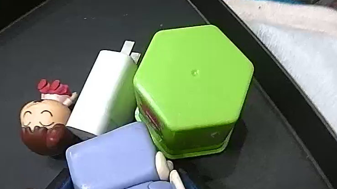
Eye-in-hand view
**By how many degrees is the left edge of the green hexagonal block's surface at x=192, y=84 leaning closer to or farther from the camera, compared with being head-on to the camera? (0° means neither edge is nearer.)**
0°

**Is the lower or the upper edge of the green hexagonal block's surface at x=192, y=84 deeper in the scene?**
upper

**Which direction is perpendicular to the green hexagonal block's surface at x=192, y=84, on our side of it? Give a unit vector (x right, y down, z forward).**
x=-0.06, y=-0.43, z=-0.90

